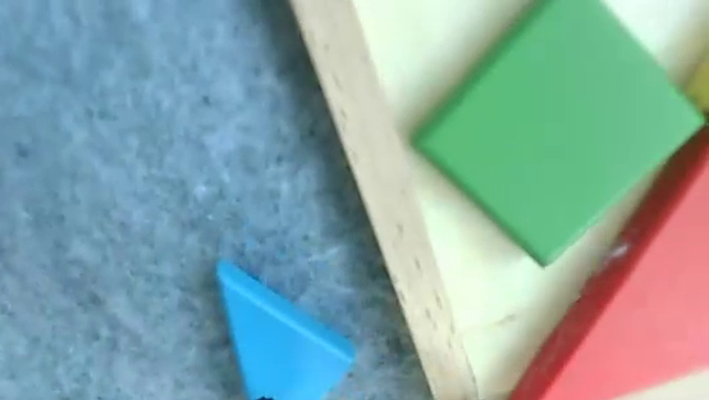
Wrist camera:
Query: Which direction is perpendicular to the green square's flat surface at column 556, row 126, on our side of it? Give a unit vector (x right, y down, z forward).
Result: x=0.04, y=0.26, z=-0.97
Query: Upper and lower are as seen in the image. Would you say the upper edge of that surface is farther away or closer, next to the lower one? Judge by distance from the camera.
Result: closer
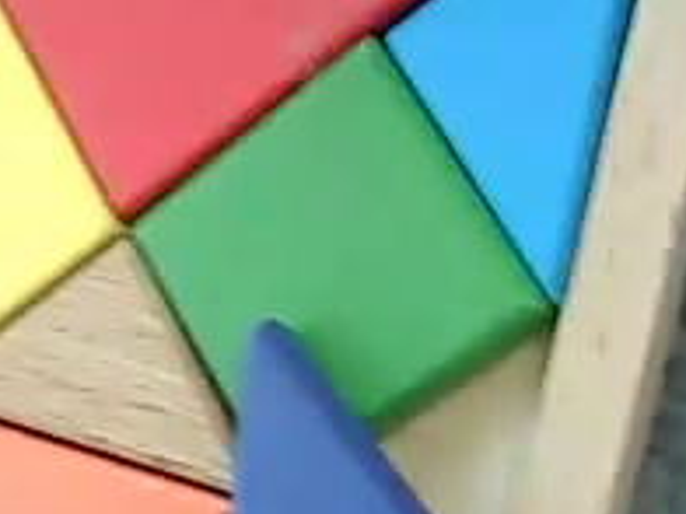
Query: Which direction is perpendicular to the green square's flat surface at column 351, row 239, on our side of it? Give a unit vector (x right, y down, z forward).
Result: x=-0.37, y=-0.13, z=-0.92
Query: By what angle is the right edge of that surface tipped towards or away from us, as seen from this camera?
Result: 22 deg towards
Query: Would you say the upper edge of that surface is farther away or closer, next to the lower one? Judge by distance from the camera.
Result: farther away
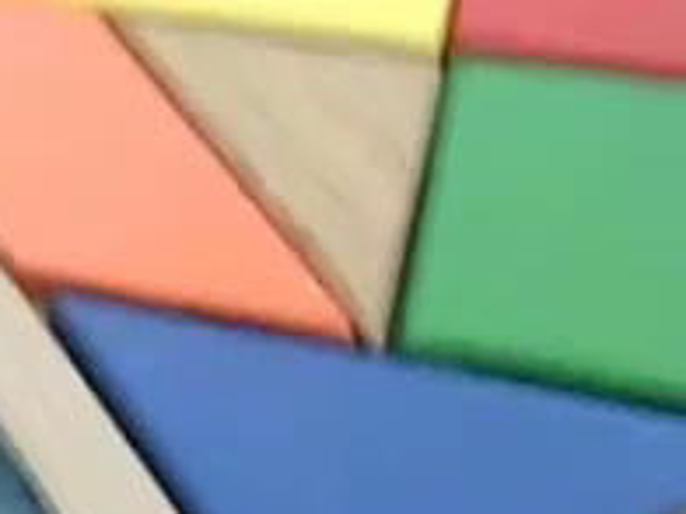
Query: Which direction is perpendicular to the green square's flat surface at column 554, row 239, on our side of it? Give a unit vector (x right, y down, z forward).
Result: x=0.12, y=-0.45, z=-0.88
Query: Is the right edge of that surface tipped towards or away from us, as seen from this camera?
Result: away
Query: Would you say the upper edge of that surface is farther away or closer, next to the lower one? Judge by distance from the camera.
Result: farther away
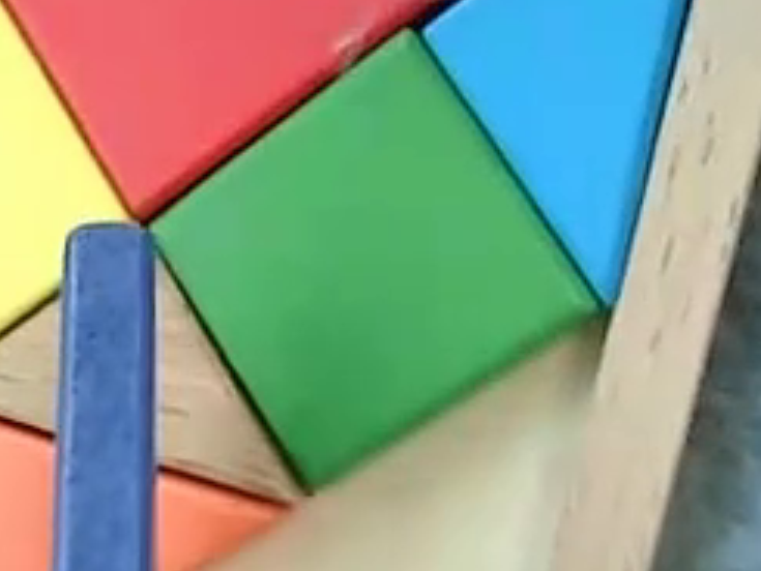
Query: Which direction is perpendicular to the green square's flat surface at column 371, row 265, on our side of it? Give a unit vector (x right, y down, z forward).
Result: x=-0.25, y=-0.05, z=-0.97
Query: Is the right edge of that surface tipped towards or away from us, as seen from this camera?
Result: towards
